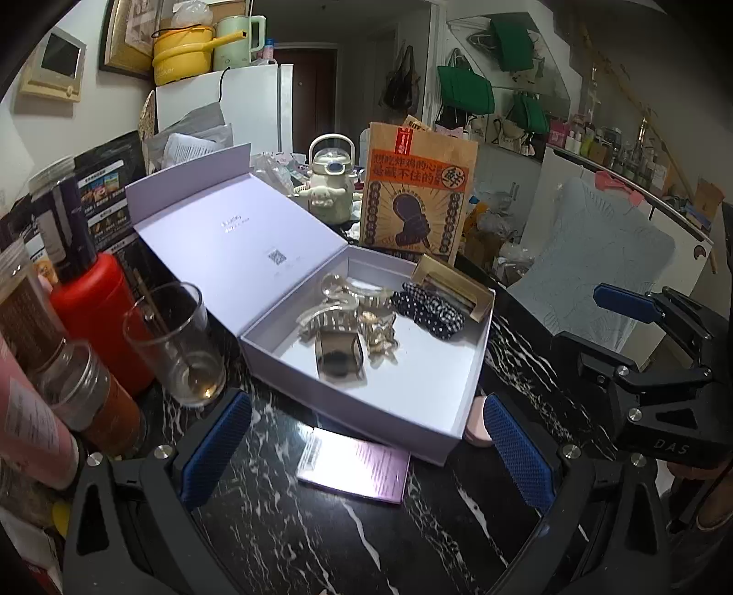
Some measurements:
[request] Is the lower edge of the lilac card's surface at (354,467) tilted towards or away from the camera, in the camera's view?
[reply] towards
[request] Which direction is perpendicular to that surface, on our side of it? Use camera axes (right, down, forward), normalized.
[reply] x=0.06, y=-0.78, z=-0.62
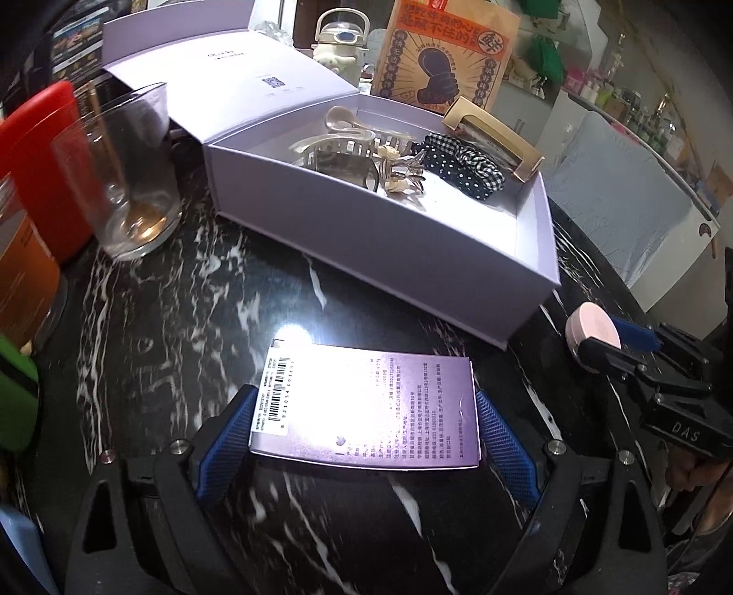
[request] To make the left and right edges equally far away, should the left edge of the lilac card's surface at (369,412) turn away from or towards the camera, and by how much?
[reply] turn it away from the camera by 3 deg
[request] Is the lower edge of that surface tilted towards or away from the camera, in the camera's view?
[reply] towards
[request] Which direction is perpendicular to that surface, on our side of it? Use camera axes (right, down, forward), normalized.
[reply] x=0.03, y=-0.60, z=-0.80
